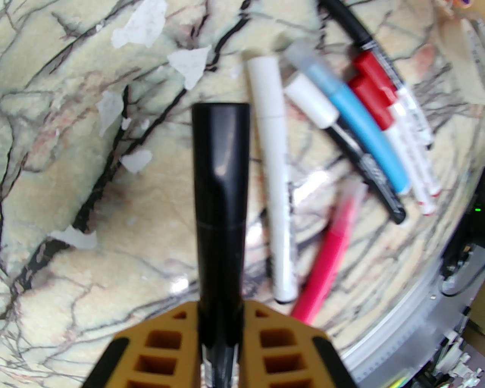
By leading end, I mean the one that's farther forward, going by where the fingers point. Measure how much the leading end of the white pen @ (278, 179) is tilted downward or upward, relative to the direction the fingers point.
up by 75°

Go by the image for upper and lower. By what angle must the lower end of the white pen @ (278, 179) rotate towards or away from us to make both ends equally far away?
turn it towards us by 15°

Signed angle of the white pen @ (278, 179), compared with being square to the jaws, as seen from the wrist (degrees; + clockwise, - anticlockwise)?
-9

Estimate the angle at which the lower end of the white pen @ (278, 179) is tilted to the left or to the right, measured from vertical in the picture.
right by 5°

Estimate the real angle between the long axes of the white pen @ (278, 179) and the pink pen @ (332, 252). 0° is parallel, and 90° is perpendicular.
24°

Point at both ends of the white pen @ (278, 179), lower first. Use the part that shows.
(283, 303) and (262, 56)

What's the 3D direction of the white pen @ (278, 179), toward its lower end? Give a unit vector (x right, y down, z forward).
(0.11, 0.96, 0.25)

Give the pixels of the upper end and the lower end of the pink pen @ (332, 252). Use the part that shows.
(356, 178) and (300, 321)

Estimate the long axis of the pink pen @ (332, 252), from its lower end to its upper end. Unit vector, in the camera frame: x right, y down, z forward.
(0.28, -0.95, -0.12)

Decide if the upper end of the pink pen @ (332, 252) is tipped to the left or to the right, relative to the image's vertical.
right

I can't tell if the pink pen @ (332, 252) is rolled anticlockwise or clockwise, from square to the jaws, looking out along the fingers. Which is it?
clockwise

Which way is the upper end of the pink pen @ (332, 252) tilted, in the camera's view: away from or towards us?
towards

